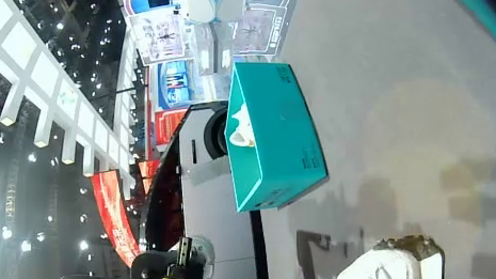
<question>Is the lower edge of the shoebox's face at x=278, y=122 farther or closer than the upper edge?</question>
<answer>closer</answer>
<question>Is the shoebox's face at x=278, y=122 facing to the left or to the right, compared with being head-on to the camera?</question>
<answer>right</answer>
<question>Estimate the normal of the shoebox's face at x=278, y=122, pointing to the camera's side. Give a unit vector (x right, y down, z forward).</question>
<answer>x=0.19, y=-0.47, z=-0.86</answer>
